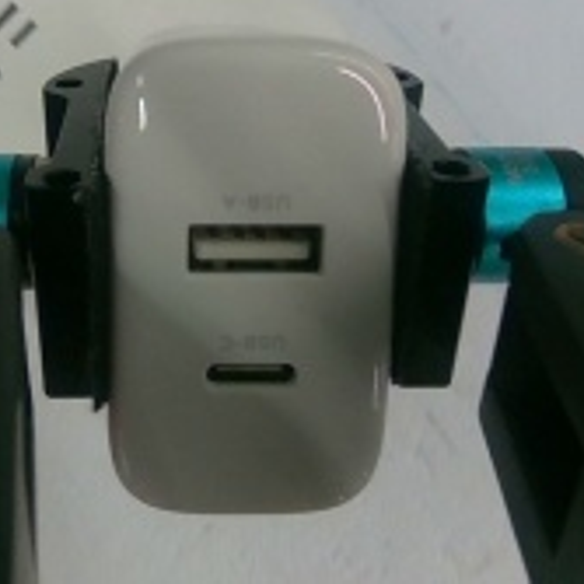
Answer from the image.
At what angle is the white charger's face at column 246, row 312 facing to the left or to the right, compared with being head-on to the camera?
to the right by 5°
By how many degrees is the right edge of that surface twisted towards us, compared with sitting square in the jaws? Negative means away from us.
1
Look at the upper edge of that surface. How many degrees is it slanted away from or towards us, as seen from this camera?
towards us by 21°
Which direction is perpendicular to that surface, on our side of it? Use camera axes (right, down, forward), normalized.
x=0.14, y=0.33, z=-0.93
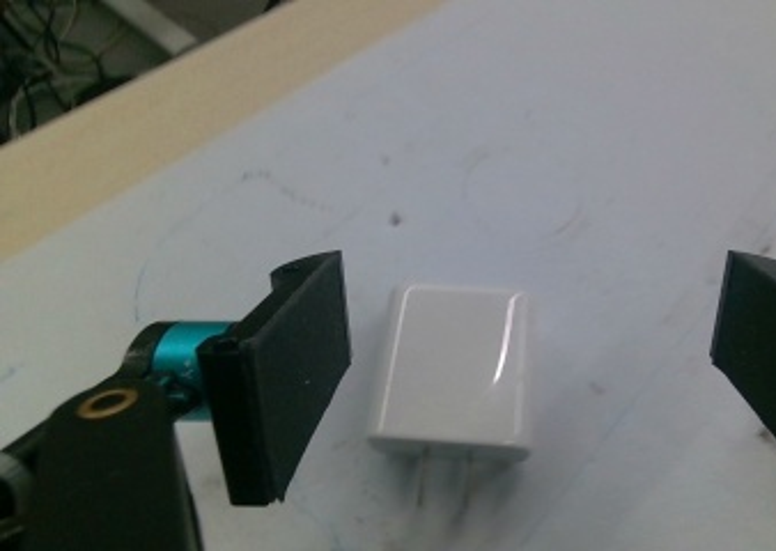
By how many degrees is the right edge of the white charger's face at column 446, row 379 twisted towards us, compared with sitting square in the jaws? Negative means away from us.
-2
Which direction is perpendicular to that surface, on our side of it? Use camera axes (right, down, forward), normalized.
x=-0.12, y=-0.50, z=-0.86
